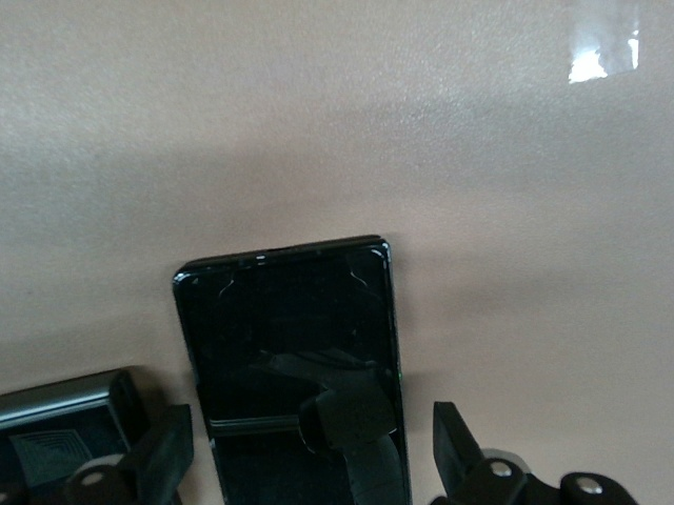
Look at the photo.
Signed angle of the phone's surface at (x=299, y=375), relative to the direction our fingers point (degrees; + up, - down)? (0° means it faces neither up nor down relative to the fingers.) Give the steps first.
Normal (right, down, forward): x=0.08, y=0.24, z=-0.97
Fingers: x=0.01, y=-0.08, z=1.00
Result: -10

